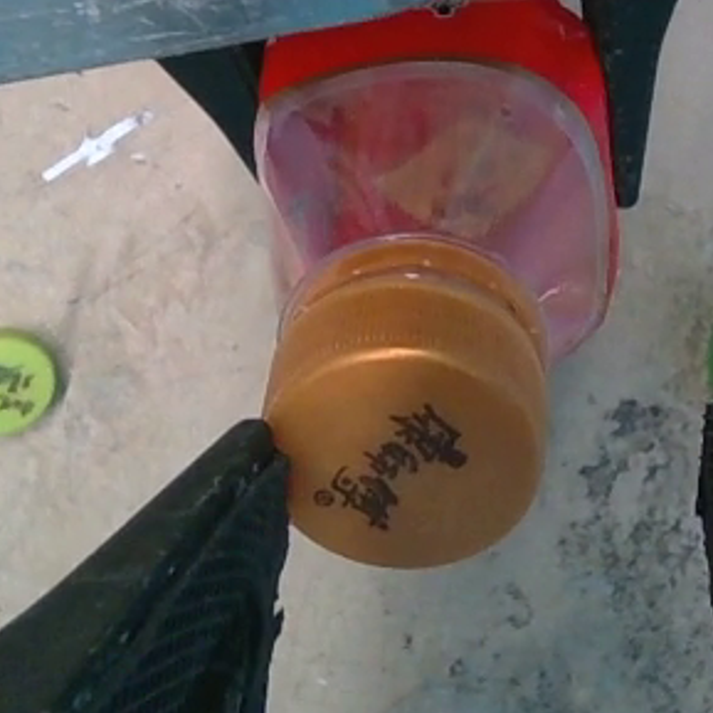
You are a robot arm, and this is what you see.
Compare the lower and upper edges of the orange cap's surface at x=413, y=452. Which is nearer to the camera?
The upper edge

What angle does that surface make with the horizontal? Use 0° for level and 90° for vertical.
32°

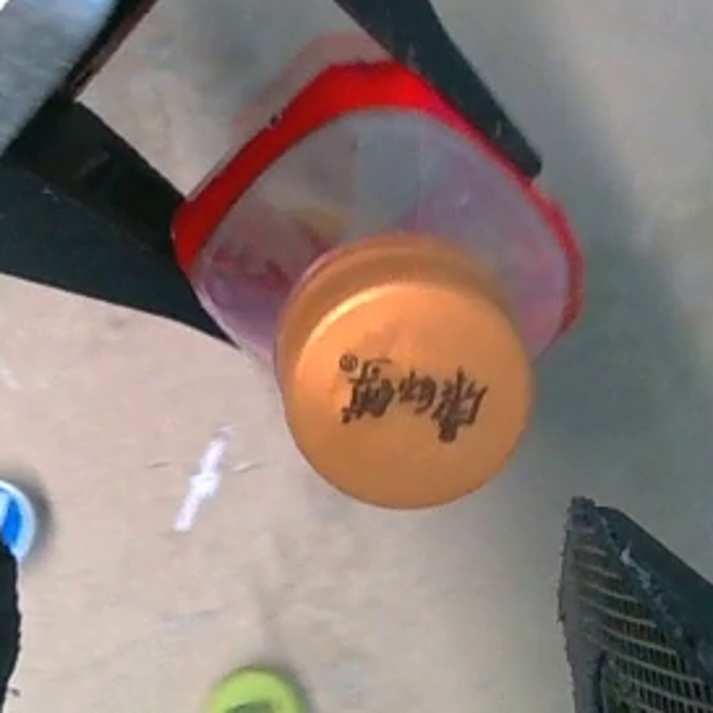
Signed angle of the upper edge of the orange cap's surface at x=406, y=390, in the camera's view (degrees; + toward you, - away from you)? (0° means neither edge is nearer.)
20

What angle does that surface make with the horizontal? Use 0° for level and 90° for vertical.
31°

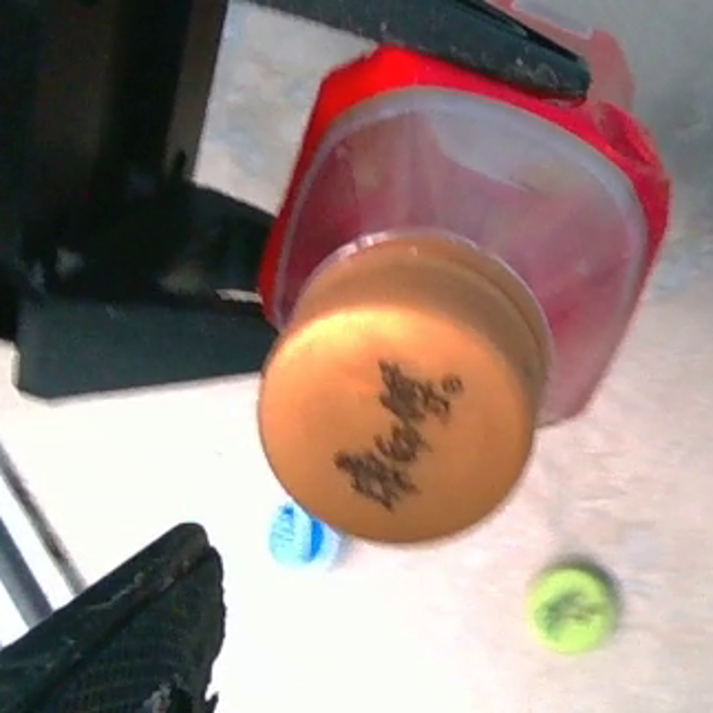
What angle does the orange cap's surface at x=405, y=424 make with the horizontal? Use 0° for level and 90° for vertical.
32°

